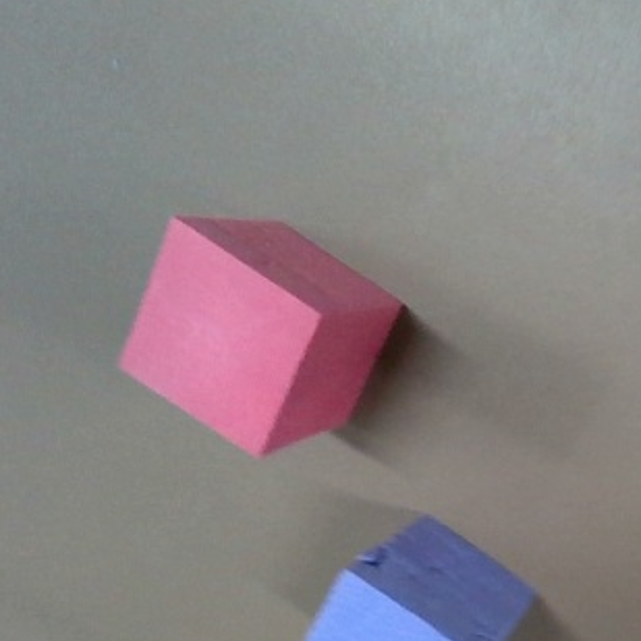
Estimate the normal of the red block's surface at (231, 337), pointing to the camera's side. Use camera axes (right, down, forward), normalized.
(-0.51, 0.11, -0.85)

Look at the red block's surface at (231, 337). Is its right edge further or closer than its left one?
Closer

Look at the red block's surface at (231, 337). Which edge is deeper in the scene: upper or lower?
The lower edge

